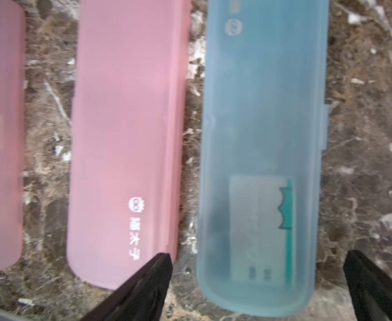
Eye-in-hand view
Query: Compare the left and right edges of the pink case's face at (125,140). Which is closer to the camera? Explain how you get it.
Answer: Normal (right, down, forward): x=-0.44, y=-0.03, z=-0.90
Result: right
